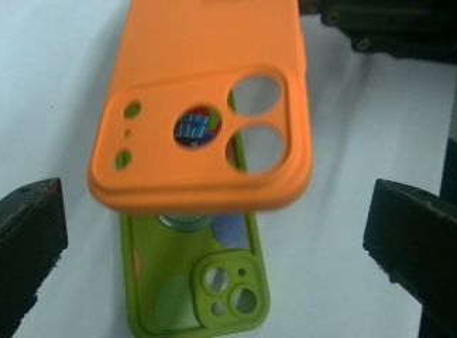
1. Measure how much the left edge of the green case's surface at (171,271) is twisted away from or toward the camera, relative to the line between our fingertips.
Toward by 7°.
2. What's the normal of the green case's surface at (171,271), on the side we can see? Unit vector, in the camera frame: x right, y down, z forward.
(0.25, -0.31, -0.92)
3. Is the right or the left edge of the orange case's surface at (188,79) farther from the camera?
Left.
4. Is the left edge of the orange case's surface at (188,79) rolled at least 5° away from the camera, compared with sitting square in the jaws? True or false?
True.
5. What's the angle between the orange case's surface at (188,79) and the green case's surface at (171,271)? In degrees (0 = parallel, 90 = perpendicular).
25°.
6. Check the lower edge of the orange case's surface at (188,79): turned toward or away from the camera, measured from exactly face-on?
Toward.
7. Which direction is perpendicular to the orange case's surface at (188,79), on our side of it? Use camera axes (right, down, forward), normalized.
(-0.17, -0.45, -0.88)
